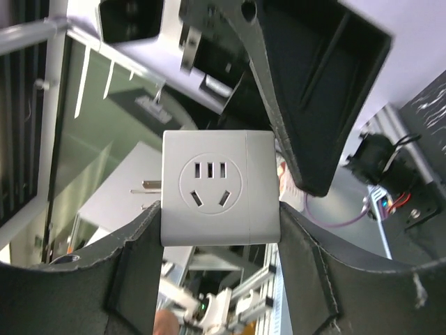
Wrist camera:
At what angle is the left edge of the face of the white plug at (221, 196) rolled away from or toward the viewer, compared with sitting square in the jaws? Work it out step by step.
Normal (right, down, forward): (0.01, -0.29, -0.96)
Line between the fingertips: (1.00, -0.01, -0.01)
Result: Toward the viewer by 1 deg.
